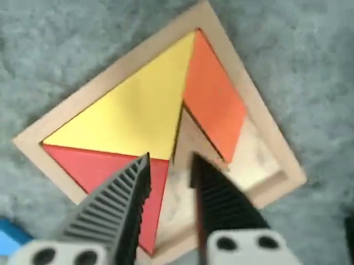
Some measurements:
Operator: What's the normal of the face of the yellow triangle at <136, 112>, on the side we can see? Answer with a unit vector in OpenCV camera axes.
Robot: (0.01, 0.33, -0.94)
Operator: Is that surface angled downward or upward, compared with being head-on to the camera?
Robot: down
